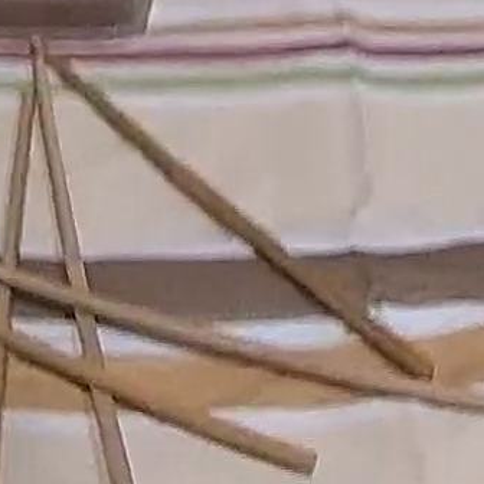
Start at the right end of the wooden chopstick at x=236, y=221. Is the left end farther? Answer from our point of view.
yep

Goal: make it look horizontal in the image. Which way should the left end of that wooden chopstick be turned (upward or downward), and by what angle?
turn it 40° down

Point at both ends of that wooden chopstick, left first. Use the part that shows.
x=47, y=54 and x=432, y=377

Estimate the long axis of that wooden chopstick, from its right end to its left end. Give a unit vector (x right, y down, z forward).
(-0.65, -0.57, 0.50)

